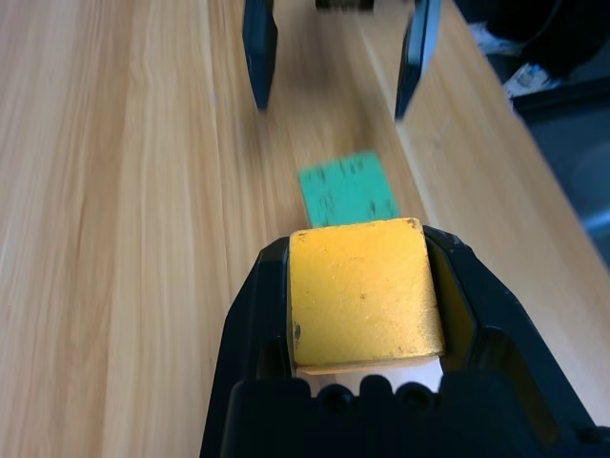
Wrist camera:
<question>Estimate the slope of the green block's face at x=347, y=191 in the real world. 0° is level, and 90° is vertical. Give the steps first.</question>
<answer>Normal (right, down, forward): (-0.10, -0.47, -0.88)
Up: (-0.10, -0.44, -0.89)
Result: 2 degrees</answer>
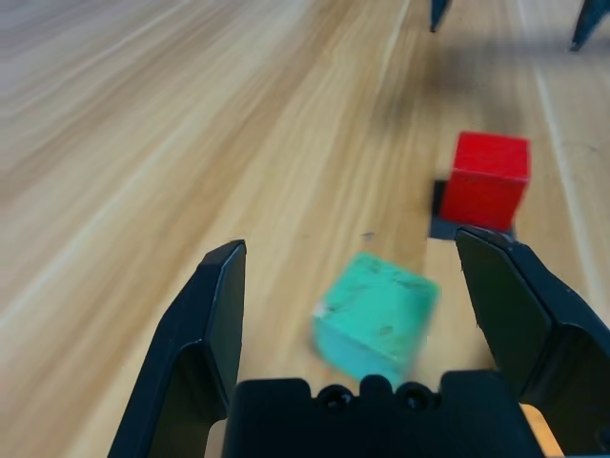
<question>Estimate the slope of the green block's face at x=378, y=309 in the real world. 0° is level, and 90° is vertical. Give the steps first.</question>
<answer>Normal (right, down, forward): (-0.09, -0.68, -0.73)
Up: (-0.08, -0.68, -0.73)
Result: 0 degrees</answer>
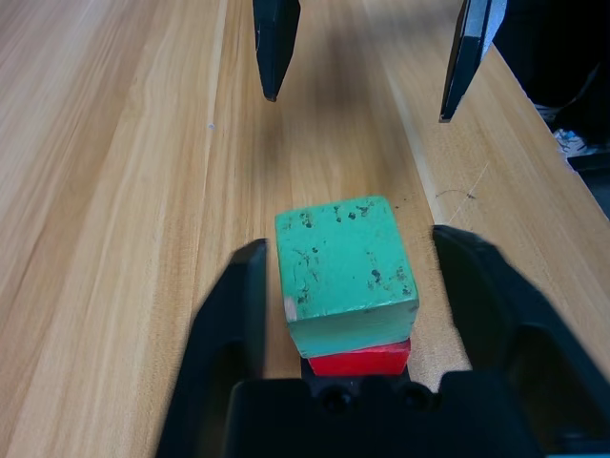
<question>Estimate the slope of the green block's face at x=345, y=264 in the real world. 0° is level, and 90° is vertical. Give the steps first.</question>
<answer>Normal (right, down, forward): (-0.11, -0.58, -0.81)
Up: (-0.10, -0.56, -0.82)
Result: 1 degree</answer>
